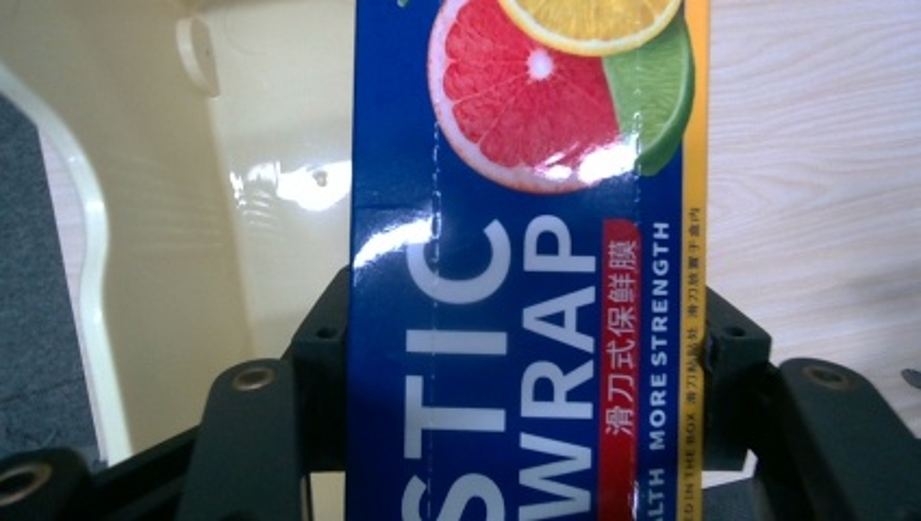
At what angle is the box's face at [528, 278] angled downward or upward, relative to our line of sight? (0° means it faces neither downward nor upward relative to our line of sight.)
down by 2 degrees
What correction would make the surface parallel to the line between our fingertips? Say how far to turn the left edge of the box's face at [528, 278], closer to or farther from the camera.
turn it closer to the camera by 1 degree
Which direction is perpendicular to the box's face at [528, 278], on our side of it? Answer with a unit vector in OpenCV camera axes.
x=-0.01, y=0.00, z=-1.00
